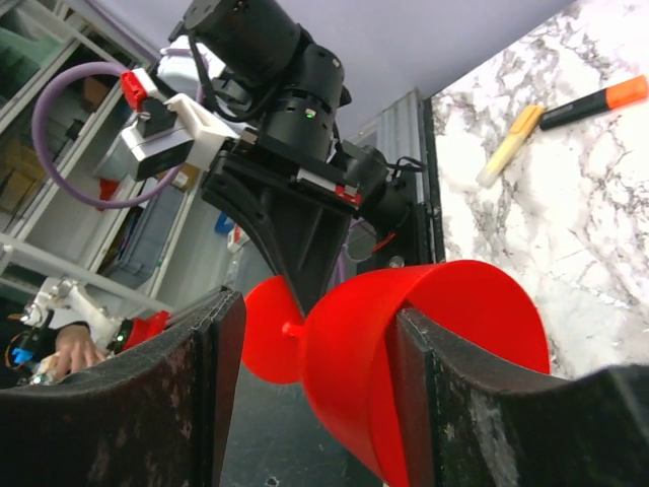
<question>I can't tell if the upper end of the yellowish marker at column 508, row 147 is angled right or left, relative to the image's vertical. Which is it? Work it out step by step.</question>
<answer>Ends: upper column 539, row 105; lower column 481, row 185
Result: right</answer>
